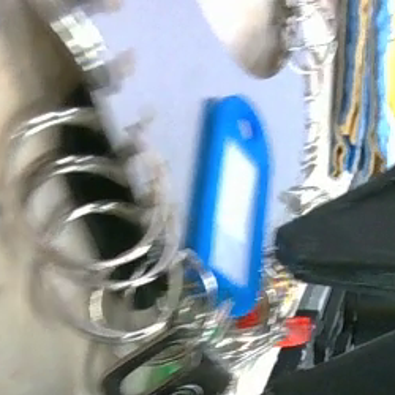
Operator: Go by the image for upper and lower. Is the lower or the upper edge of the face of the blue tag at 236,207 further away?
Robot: the upper edge
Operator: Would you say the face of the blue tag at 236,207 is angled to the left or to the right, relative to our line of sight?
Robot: to the right
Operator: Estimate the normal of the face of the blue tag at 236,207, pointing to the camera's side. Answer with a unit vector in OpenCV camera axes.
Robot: (0.84, -0.19, -0.51)
